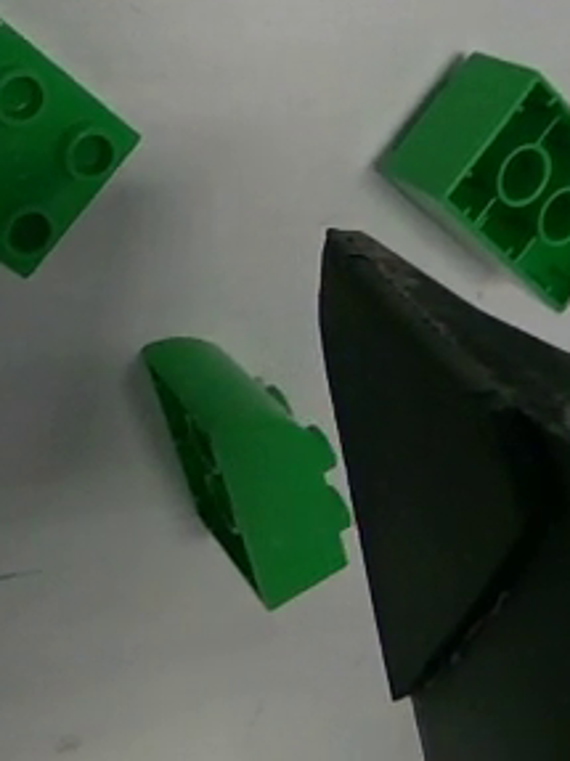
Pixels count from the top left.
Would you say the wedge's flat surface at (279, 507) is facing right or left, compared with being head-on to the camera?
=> right
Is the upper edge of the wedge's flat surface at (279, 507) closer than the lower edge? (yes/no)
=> yes
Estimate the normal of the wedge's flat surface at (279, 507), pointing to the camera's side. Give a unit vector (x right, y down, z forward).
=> (0.49, 0.46, -0.74)
